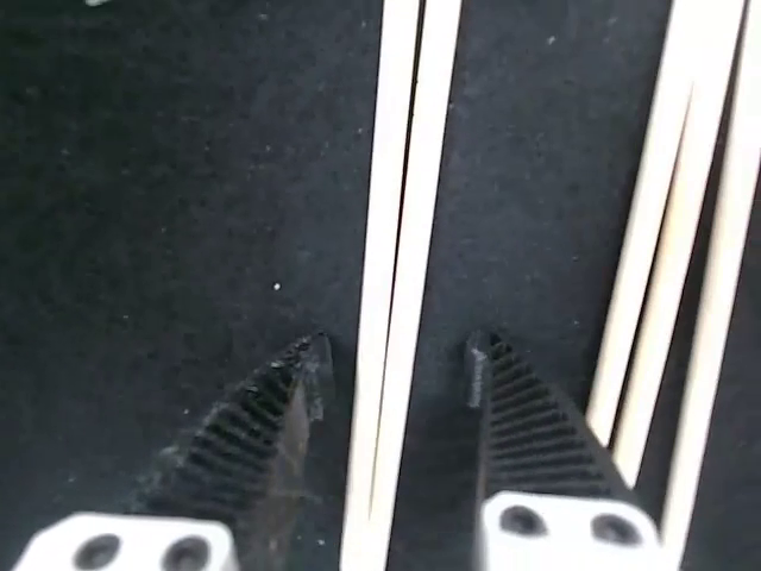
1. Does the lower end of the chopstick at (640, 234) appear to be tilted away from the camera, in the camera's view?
yes
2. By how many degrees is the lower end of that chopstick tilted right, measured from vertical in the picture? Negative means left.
-12
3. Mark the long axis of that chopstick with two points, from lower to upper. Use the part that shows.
(595, 442) and (689, 0)
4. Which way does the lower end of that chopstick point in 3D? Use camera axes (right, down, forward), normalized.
x=-0.04, y=0.93, z=0.36
